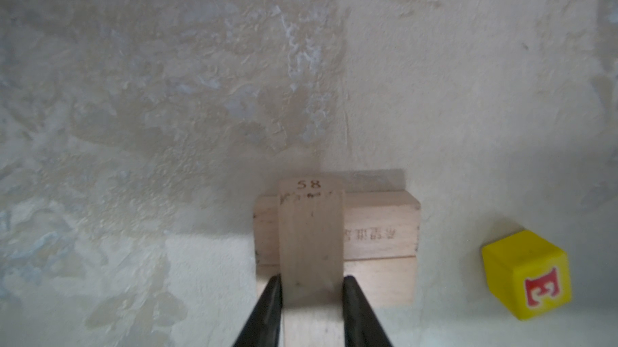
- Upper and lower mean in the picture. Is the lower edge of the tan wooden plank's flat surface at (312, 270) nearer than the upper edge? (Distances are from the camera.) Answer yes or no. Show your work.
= Normal (right, down, forward): (0.03, 0.27, -0.96)
Result: no
